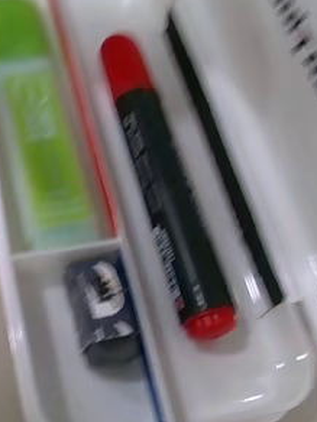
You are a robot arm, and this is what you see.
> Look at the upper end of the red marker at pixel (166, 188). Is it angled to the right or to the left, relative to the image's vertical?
to the left
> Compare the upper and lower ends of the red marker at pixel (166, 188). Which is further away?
the upper end
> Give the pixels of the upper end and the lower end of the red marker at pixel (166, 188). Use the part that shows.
(115, 35) and (216, 338)
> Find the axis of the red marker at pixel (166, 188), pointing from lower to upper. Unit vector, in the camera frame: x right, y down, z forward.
(-0.27, -0.86, 0.44)
